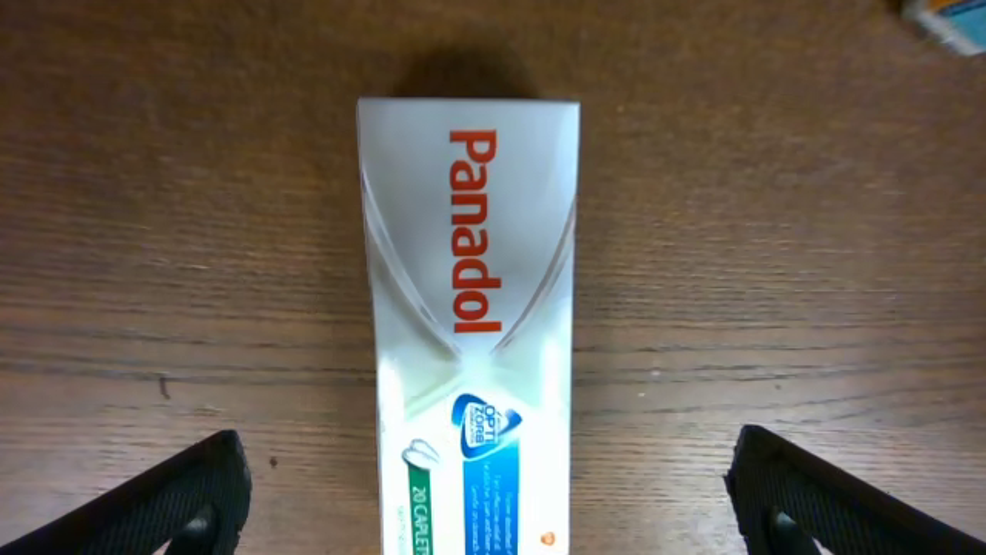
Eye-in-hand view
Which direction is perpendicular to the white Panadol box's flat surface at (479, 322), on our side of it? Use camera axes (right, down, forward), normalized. [0.08, 0.17, -0.98]
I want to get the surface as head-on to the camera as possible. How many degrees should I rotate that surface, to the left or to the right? Turn it 3 degrees to the left.
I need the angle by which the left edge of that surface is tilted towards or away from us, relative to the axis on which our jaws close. 5 degrees towards us.
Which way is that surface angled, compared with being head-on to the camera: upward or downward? Downward.
